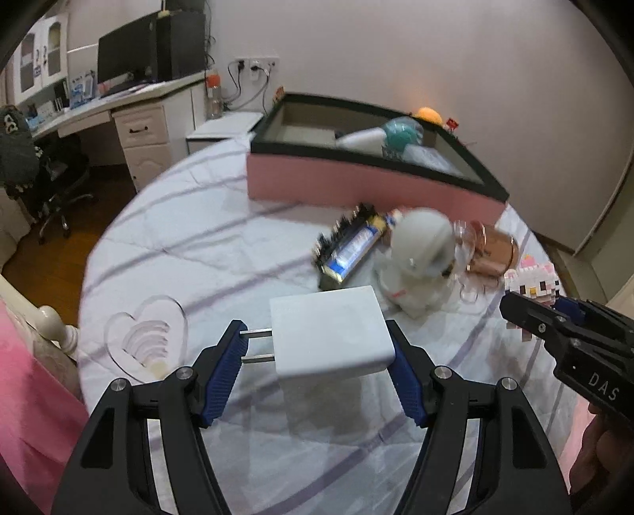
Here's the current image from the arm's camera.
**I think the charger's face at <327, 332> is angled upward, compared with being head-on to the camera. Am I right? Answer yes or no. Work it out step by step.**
Normal (right, down, forward): (0.05, -0.68, -0.74)
Result: Yes.

